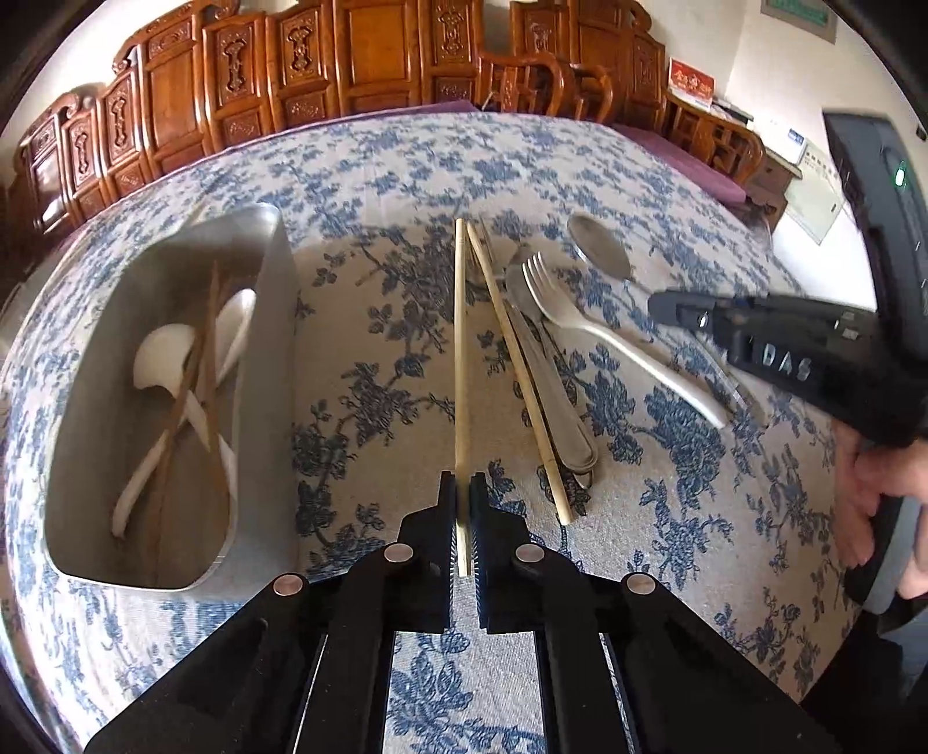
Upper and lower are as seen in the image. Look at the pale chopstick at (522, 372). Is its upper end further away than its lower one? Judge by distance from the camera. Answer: Yes.
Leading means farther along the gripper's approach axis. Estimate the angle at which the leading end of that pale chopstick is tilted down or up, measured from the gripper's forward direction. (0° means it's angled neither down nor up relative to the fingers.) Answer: Up by 47°.
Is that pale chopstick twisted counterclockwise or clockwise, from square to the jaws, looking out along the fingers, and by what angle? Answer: Counterclockwise by 15°.
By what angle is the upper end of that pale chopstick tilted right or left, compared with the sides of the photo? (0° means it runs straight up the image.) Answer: Left by 18°.
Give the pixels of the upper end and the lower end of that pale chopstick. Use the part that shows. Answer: (468, 222) and (567, 525)
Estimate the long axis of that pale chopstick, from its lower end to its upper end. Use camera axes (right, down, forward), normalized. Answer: [-0.20, -0.85, 0.49]
